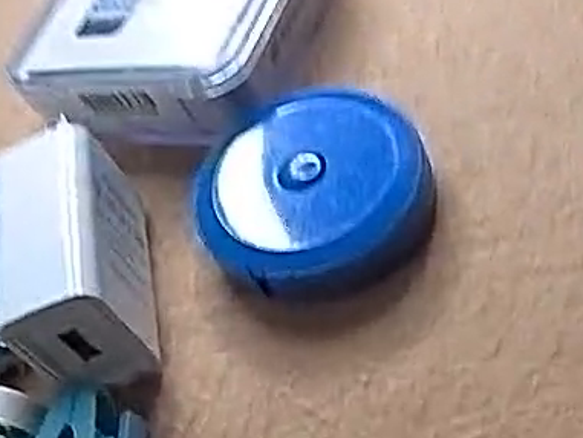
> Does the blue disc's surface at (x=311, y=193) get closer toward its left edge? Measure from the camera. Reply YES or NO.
NO
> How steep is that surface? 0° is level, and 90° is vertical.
2 degrees.
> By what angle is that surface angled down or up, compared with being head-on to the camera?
36 degrees up.
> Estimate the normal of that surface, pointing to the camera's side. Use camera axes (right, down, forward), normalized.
[-0.32, -0.54, -0.78]
